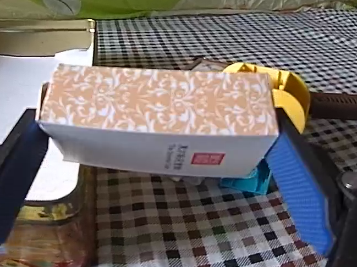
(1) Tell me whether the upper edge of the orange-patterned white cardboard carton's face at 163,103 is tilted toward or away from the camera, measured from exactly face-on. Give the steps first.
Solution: Normal (right, down, forward): [0.08, -0.44, -0.89]
Result: away from the camera
